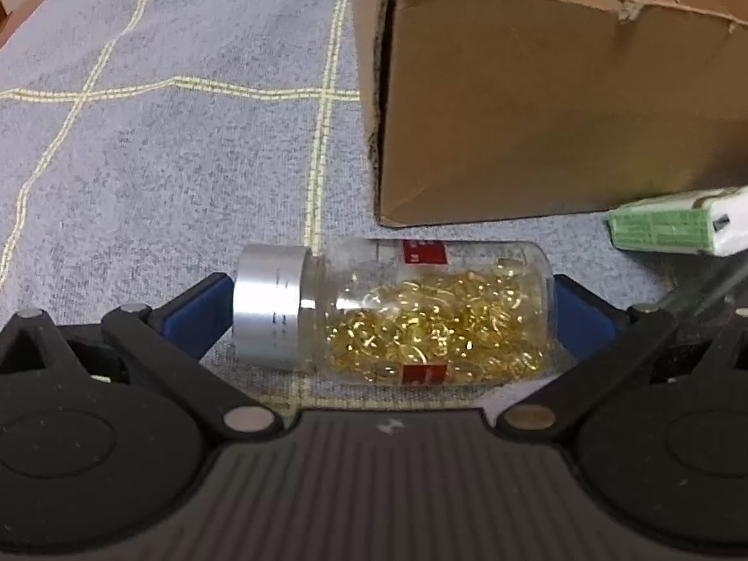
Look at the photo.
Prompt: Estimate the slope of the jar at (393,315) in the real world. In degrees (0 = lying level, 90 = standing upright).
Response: 2 deg.

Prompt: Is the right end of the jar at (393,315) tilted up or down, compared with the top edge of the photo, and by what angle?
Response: Down by 1 deg.

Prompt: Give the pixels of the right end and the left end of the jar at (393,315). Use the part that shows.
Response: (554,311) and (233,306)

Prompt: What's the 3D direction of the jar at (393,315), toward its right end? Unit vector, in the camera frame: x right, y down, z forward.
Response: x=1.00, y=0.02, z=-0.02

